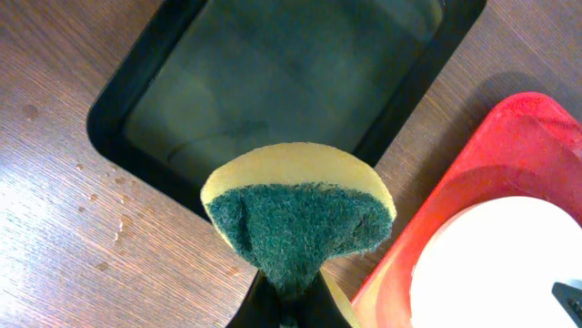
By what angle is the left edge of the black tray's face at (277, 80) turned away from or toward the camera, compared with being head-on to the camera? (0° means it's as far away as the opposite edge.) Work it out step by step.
Normal (right, down, forward): [0.13, 0.09, -0.99]
Result: 5 degrees toward the camera

